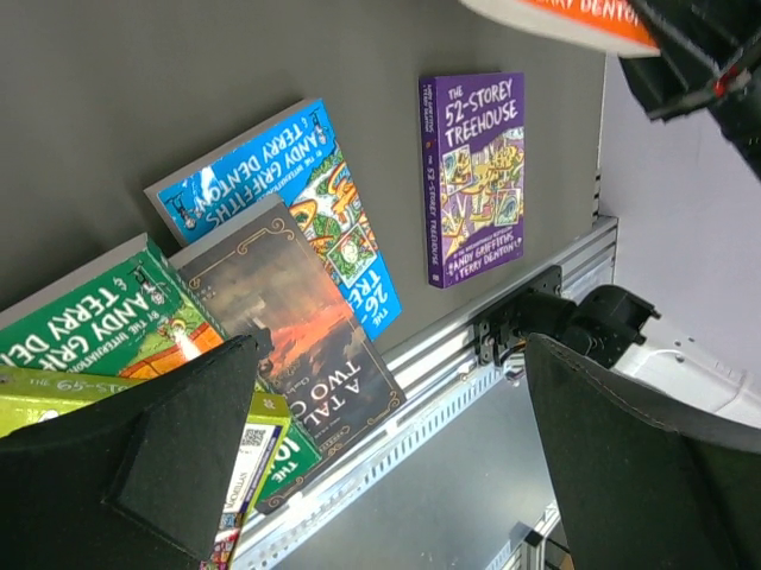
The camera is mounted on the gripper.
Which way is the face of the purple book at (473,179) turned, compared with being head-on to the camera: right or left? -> right
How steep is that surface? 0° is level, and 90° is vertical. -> 2°
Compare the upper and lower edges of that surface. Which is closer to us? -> the upper edge
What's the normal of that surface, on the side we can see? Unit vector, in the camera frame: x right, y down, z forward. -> [0.65, 0.24, -0.72]
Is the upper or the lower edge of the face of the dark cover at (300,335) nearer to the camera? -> the upper edge
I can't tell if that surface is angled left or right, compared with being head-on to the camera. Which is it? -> right
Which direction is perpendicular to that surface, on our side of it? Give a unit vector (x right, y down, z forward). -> [0.47, 0.41, -0.78]
